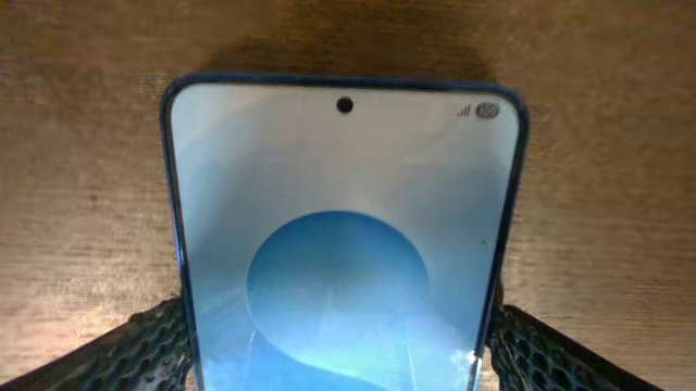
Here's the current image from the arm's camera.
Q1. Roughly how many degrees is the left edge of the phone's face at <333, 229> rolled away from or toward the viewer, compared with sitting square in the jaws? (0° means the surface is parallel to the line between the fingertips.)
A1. 0°

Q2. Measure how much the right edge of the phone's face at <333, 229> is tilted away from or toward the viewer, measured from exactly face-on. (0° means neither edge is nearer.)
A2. 2° toward the viewer

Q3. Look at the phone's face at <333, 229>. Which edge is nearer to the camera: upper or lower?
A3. The upper edge

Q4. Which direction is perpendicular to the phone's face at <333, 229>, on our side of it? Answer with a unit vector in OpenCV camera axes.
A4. (0.00, 0.34, -0.94)

